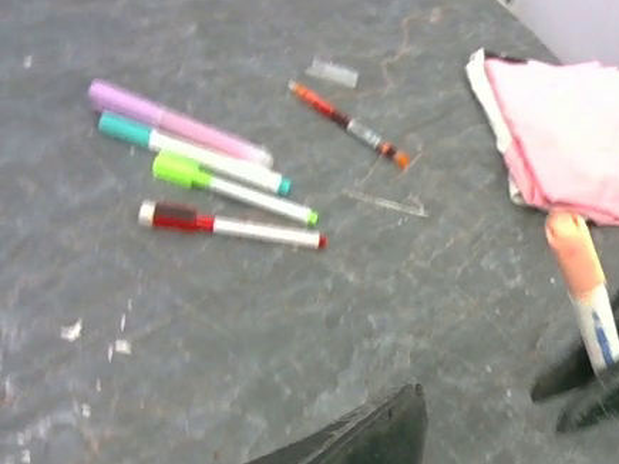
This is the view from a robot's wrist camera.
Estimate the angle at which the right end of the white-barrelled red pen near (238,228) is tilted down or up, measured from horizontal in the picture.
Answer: Down by 9°.
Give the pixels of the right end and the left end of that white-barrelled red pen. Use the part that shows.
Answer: (325,241) and (138,212)
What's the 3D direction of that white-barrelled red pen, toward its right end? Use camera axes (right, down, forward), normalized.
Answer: [0.98, 0.14, 0.10]
